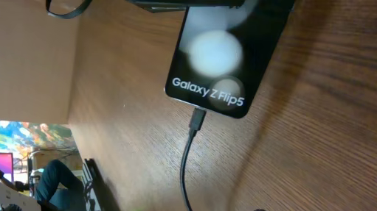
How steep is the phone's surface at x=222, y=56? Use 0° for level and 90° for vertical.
38°
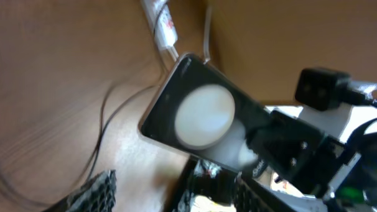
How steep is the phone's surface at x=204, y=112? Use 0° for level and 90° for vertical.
43°
